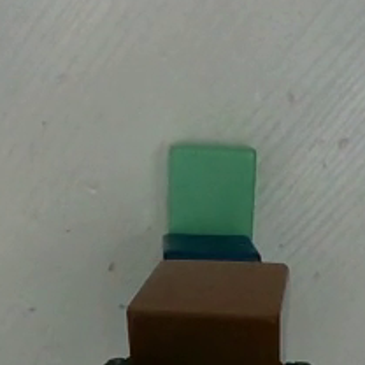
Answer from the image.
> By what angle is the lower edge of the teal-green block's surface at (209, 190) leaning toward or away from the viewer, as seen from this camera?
2 degrees away
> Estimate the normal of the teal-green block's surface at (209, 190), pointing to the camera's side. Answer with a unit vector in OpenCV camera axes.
x=-0.01, y=0.02, z=-1.00
